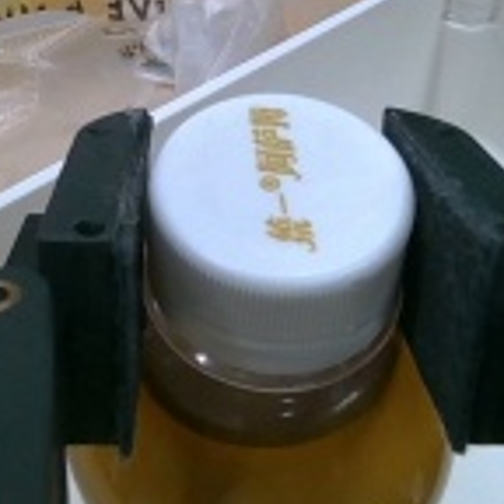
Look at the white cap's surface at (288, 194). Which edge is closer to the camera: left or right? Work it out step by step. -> Normal (right, down, forward): x=0.09, y=-0.67, z=-0.74
Result: the left edge
